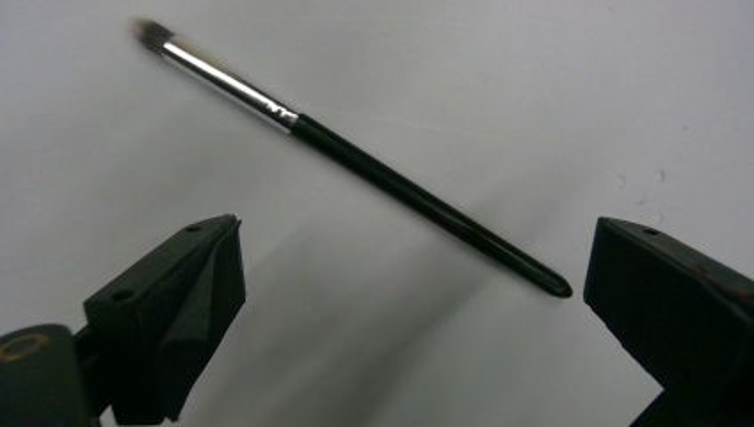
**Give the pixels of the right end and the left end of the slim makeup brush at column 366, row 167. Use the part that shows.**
column 571, row 294 and column 137, row 26

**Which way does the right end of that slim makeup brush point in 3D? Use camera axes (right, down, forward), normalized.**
(0.85, 0.51, 0.11)

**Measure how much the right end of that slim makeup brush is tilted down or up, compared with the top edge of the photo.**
down by 32°

